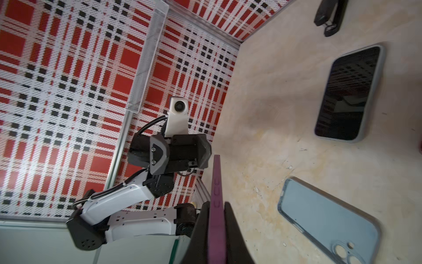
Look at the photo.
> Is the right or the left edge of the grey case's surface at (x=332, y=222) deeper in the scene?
the left edge
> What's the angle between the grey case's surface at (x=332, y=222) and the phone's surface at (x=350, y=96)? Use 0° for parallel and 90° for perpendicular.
1°
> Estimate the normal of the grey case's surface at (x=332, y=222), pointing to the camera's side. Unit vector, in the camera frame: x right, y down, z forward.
(-0.90, -0.27, -0.34)
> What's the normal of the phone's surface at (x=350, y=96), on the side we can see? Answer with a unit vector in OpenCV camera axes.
(-0.91, -0.26, -0.32)
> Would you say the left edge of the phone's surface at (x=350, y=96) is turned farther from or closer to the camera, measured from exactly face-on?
farther from the camera
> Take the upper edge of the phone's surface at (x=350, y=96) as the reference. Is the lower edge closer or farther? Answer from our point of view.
closer
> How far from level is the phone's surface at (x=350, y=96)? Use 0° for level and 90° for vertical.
1°
